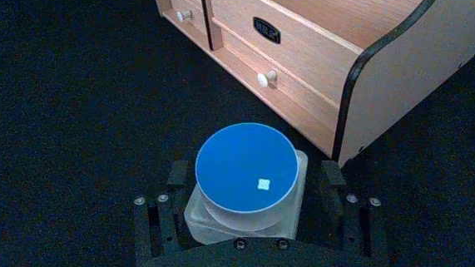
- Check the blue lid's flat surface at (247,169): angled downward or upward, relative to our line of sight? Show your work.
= Normal (right, down, forward): [-0.09, -0.61, -0.78]
Result: upward
